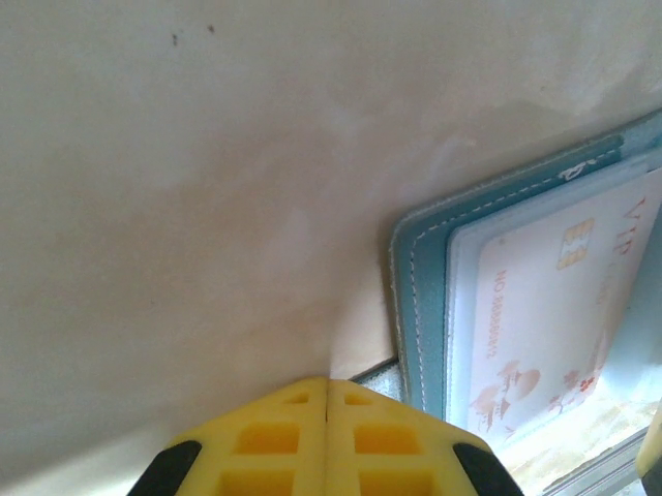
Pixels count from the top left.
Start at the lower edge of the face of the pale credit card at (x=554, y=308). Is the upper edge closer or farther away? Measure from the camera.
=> closer
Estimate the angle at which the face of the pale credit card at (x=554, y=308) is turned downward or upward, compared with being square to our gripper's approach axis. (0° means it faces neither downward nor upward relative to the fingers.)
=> 5 degrees downward
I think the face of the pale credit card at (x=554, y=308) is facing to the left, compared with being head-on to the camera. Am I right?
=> nope
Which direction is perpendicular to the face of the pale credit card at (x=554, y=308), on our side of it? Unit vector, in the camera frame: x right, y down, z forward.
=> (0.41, 0.47, -0.78)
